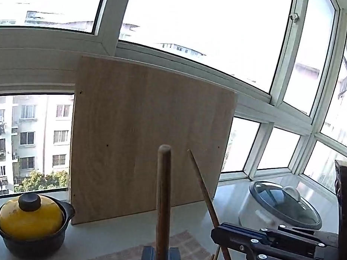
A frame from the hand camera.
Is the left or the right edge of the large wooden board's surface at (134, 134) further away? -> right
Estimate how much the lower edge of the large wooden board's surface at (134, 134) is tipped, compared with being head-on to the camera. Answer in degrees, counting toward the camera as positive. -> -14
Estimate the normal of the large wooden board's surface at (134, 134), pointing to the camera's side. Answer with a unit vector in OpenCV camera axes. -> x=0.62, y=0.21, z=-0.75
